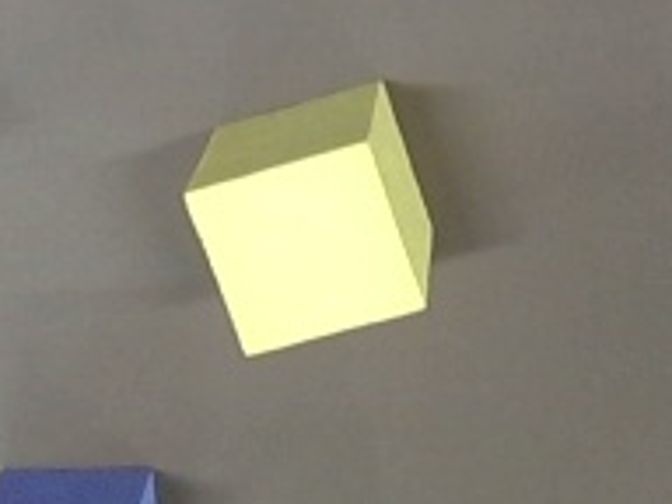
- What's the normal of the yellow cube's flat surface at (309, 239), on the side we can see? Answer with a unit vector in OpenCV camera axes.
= (-0.08, 0.43, -0.90)
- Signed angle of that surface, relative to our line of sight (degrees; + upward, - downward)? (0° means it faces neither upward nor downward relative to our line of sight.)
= -25
